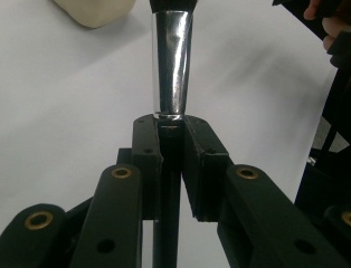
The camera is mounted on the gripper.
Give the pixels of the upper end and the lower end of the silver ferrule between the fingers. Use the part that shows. column 173, row 11 and column 169, row 119
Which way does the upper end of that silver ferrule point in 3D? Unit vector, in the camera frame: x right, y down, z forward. (0.04, -0.95, -0.30)
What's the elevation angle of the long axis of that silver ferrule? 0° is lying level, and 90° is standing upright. 40°.
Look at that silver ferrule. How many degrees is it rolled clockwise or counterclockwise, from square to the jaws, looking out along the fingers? 0°.
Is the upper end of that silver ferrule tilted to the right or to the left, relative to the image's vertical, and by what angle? Right by 2°.
